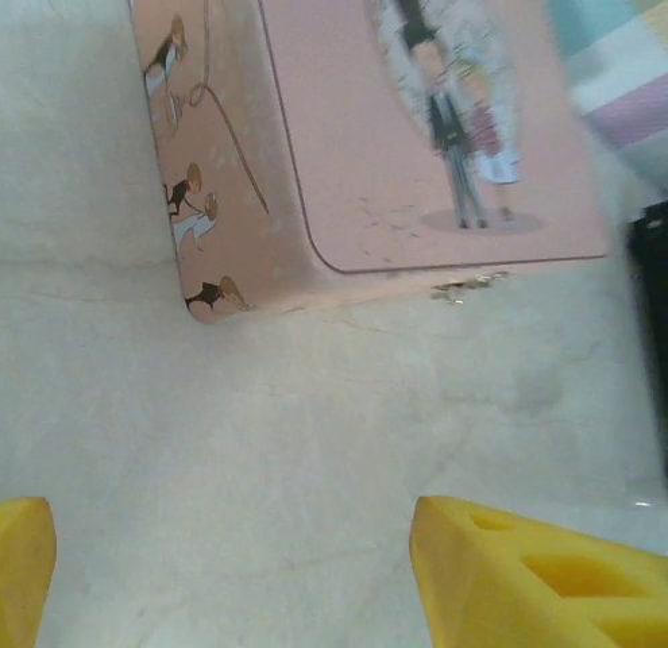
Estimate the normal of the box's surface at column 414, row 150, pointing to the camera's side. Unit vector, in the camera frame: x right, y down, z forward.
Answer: (0.69, -0.19, -0.70)
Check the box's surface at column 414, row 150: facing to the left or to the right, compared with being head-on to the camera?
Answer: To the right
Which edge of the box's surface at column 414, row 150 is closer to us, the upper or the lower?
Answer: The lower edge
